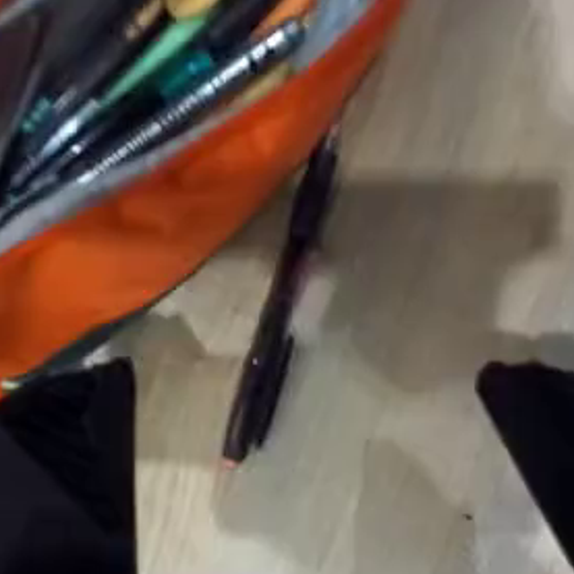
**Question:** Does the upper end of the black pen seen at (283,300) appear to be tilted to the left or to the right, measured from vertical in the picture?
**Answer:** Right.

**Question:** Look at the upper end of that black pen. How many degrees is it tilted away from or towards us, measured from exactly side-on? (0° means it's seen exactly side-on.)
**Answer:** 1 degree away.

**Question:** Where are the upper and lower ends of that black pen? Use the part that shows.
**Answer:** (331,126) and (237,469)

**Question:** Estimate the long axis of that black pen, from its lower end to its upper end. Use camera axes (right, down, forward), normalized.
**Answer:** (0.26, -0.97, 0.04)

